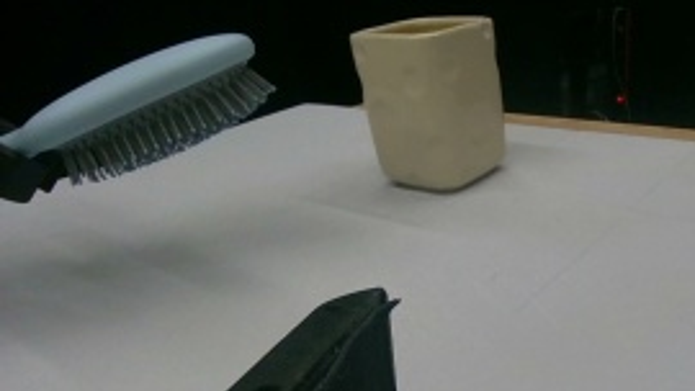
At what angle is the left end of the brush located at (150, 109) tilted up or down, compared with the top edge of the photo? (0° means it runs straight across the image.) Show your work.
Ends: left (19, 164); right (262, 60)
Result: 23° down.
